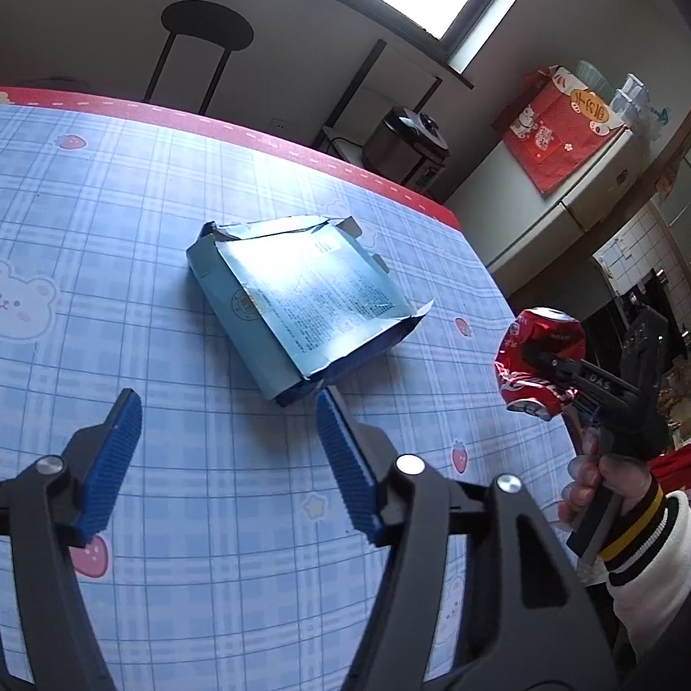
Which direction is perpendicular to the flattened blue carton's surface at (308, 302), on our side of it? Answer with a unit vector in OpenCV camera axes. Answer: (0.52, -0.57, -0.63)
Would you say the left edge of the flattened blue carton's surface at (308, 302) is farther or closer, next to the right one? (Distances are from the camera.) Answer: closer
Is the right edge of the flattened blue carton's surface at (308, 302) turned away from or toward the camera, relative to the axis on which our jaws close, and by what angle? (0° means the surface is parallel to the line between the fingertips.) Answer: away by 17°
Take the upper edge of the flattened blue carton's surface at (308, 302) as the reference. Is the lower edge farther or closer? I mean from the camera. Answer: closer
